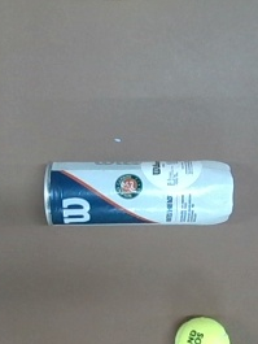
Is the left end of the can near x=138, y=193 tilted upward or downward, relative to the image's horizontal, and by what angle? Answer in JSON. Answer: {"direction": "none", "degrees": 0}
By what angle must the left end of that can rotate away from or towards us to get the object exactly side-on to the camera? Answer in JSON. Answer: {"turn": "away", "degrees": 2}
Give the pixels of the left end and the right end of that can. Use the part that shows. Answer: x=44, y=192 and x=232, y=193
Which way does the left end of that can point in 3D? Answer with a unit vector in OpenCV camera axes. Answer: (-1.00, -0.01, -0.01)
